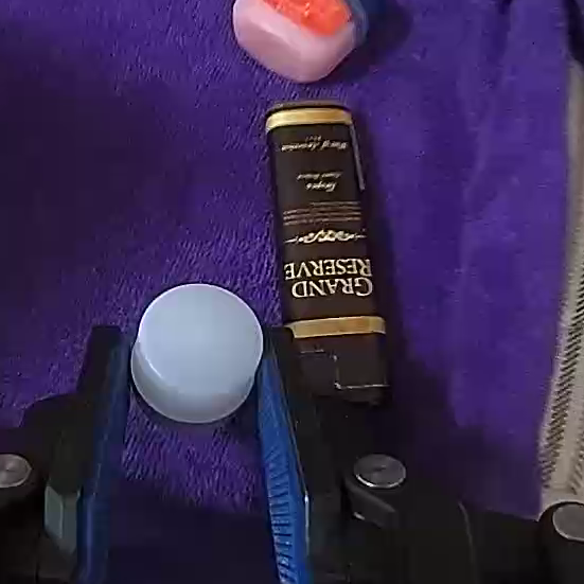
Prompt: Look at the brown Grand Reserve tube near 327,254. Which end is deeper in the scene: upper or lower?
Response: Upper.

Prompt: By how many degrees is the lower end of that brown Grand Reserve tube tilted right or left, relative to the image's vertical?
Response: Right by 7 degrees.

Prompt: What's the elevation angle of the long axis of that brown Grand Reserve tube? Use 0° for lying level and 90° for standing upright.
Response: 1 degree.

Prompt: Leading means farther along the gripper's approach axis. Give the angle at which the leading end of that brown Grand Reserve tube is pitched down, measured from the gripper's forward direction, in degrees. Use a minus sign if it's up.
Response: -46

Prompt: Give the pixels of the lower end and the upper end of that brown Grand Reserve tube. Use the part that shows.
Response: 345,407 and 305,100

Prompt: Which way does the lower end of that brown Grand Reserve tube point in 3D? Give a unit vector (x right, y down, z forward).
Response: [0.10, 0.94, -0.33]

